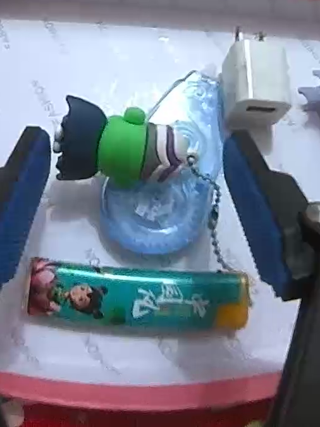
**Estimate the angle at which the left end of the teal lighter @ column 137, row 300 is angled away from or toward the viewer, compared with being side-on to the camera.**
Toward the viewer by 7 deg.

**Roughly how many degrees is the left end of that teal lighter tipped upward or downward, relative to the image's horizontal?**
Upward by 5 deg.

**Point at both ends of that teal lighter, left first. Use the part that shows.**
column 27, row 283 and column 248, row 304

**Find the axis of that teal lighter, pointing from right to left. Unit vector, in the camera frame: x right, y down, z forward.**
x=-0.98, y=-0.11, z=-0.14

